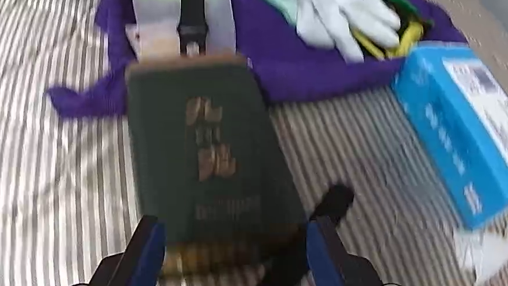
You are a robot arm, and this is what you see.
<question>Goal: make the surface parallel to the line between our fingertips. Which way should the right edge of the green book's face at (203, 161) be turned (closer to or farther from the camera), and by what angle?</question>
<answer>Turn it 6° closer to the camera.</answer>
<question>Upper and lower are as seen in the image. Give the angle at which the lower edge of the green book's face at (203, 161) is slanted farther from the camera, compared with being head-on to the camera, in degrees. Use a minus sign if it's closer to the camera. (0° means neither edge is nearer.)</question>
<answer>-32</answer>
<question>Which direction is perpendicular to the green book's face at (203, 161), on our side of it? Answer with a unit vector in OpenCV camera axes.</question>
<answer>[0.16, -0.56, -0.81]</answer>
